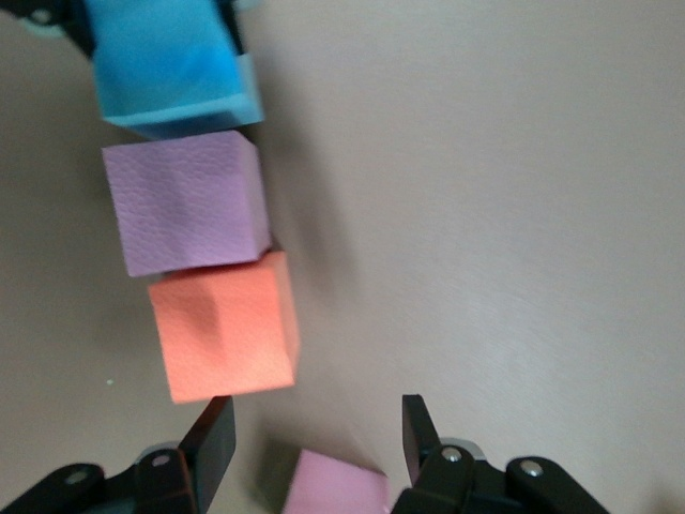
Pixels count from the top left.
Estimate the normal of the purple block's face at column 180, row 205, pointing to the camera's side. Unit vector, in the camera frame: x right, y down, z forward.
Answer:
x=0.00, y=0.11, z=-0.99
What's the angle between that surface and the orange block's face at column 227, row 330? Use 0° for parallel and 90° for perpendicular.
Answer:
3 degrees.
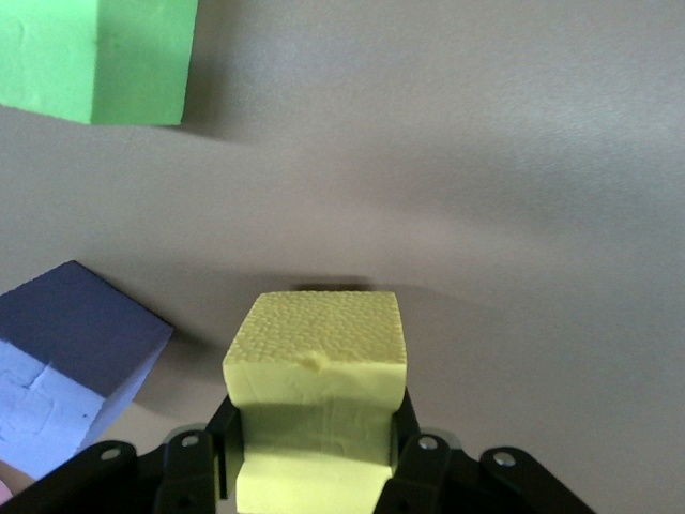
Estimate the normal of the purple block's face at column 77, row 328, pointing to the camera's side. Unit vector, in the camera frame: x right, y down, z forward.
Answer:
x=0.57, y=-0.75, z=-0.32
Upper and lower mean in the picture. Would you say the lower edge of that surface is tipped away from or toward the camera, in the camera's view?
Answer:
Toward.
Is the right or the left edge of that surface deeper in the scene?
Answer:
Right.
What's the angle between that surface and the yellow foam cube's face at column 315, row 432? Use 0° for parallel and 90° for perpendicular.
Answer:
87 degrees.
